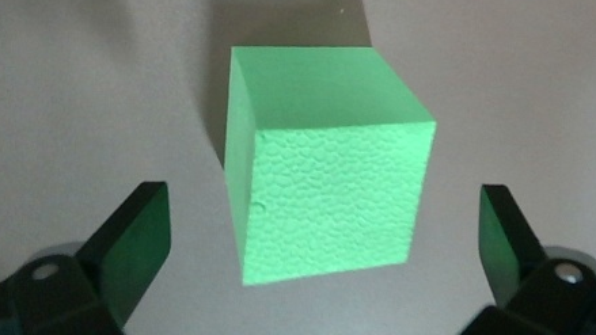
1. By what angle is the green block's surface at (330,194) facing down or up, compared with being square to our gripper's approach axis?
Down by 16°
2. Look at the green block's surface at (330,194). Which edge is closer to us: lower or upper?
Upper
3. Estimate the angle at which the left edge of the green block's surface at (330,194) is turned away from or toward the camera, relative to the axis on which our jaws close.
Toward by 17°
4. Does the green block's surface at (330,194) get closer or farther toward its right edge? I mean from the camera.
Farther
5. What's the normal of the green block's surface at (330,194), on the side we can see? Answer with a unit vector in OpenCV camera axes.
[0.20, 0.57, -0.79]
